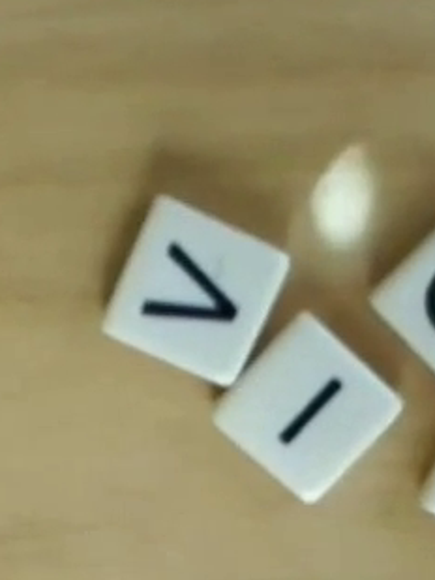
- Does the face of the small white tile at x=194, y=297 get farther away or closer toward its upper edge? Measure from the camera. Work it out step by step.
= Normal (right, down, forward): x=0.05, y=0.15, z=-0.99
Result: closer
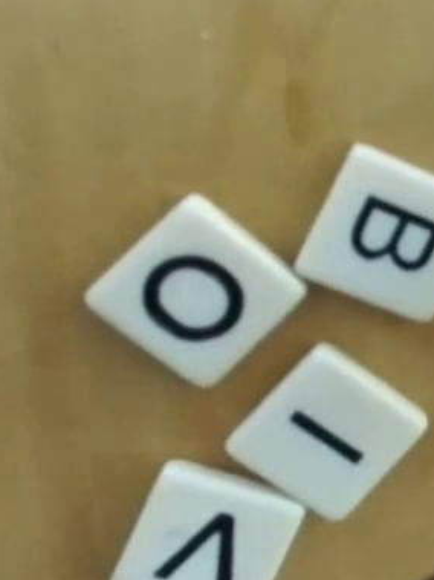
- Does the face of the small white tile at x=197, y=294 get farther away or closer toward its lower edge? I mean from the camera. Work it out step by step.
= Normal (right, down, forward): x=-0.14, y=0.33, z=-0.93
Result: farther away
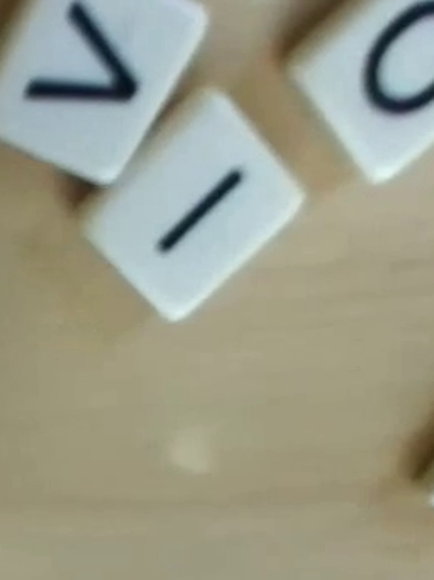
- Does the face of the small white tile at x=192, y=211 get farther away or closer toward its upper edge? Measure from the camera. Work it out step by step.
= Normal (right, down, forward): x=0.44, y=0.33, z=-0.83
Result: closer
